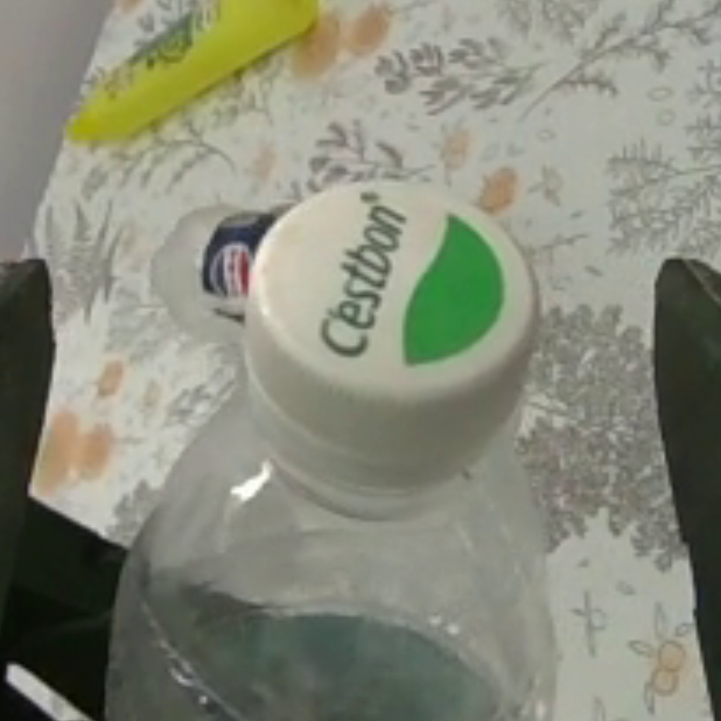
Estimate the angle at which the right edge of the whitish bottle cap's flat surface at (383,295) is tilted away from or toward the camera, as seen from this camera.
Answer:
away by 3 degrees
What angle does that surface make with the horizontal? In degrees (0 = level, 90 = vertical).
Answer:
49 degrees
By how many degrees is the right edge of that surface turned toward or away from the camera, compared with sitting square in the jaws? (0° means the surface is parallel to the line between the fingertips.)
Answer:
away by 2 degrees
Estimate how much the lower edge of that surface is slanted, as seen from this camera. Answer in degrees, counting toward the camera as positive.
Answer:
35
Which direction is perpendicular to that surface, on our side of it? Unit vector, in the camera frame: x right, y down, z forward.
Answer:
x=0.03, y=-0.54, z=-0.84
